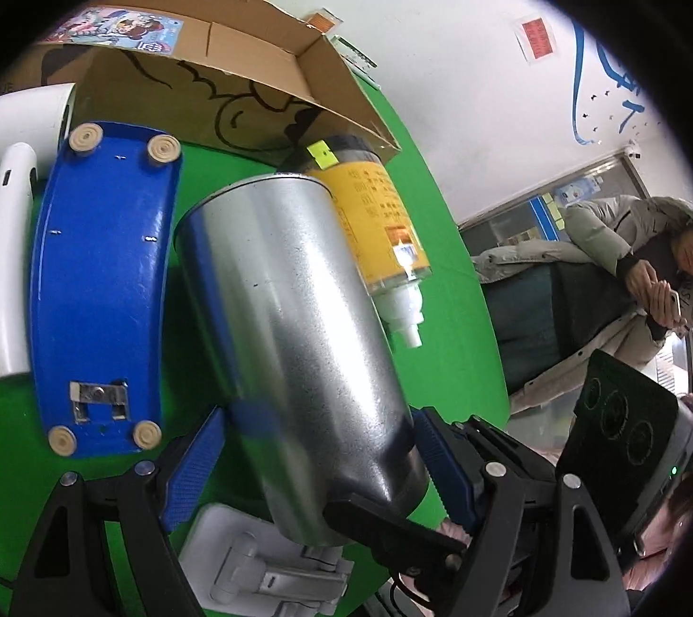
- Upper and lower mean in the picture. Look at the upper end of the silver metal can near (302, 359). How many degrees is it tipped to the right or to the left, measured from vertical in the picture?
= To the left by 19 degrees.
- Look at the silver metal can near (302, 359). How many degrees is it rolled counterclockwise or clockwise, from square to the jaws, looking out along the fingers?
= Counterclockwise by 21 degrees.
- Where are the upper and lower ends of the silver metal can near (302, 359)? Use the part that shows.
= (243, 180) and (368, 534)
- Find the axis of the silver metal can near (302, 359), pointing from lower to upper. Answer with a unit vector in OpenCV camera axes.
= x=-0.34, y=-0.94, z=0.09
